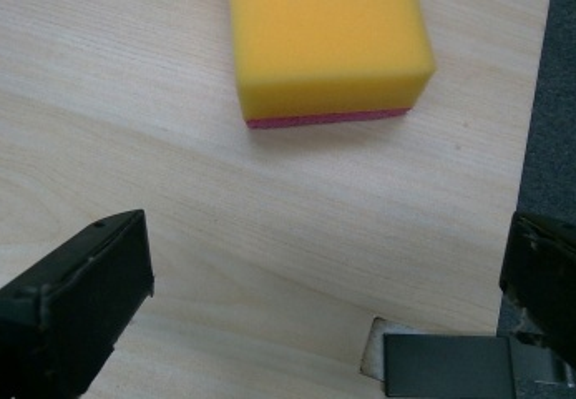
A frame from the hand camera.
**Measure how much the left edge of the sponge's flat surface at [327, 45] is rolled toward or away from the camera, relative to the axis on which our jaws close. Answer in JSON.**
{"direction": "toward", "degrees": 2}

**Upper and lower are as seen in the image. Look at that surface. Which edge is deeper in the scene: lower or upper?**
Upper.

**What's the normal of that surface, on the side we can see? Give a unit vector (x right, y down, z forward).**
[0.02, -0.22, -0.98]

